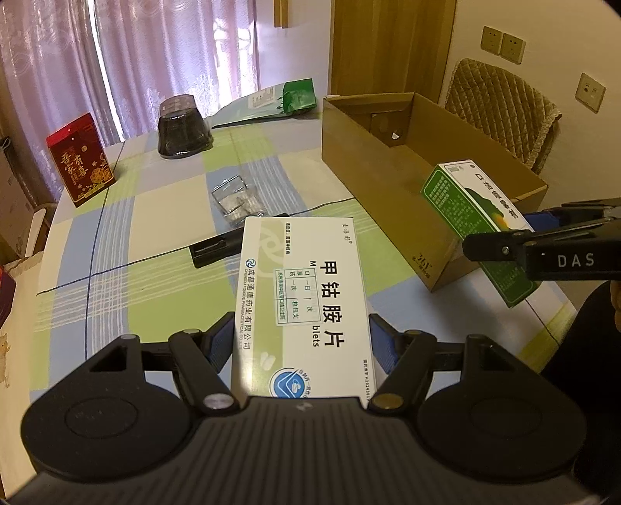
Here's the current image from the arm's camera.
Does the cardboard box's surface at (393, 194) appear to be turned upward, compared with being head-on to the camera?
No
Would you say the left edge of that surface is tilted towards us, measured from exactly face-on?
No
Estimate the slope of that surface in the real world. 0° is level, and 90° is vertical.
88°
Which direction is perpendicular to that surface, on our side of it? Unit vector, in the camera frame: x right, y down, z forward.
(-0.92, 0.32, -0.24)
